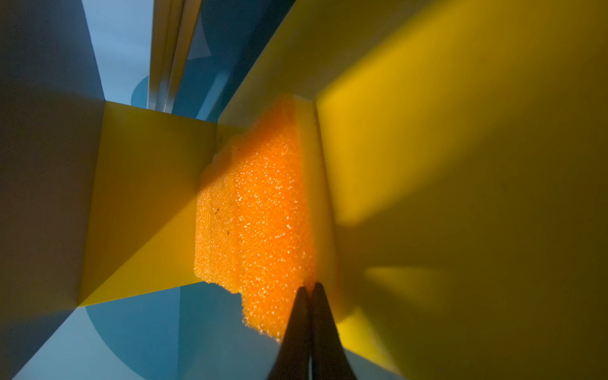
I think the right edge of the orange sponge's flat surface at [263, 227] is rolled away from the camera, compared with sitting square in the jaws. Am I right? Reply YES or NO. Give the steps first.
Normal (right, down, forward): (-0.80, -0.03, -0.60)
Line between the fingertips: (1.00, 0.00, 0.00)
Result: NO
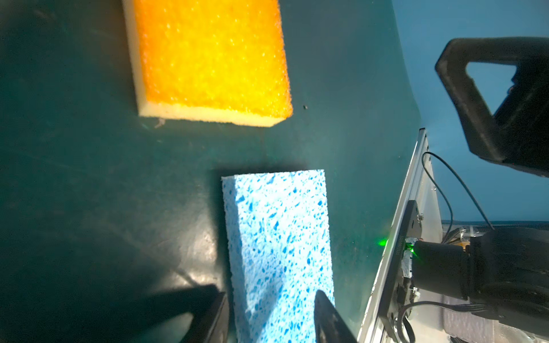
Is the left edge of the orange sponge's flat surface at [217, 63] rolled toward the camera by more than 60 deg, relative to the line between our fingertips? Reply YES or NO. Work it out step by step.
Normal (right, down, forward): (0.67, -0.08, -0.74)
Line between the fingertips: (1.00, 0.00, 0.03)
Result: NO
